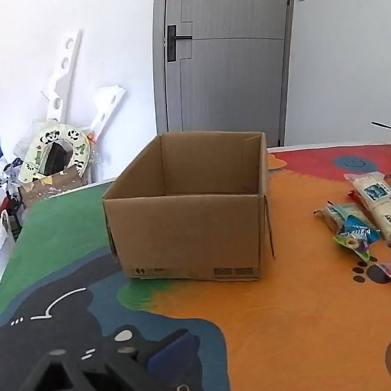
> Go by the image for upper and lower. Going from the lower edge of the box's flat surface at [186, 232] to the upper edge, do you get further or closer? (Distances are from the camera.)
closer
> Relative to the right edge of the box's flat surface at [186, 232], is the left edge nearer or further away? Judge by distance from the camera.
further away
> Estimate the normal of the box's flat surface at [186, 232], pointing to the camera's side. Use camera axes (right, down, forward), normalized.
(-0.18, 0.46, -0.87)
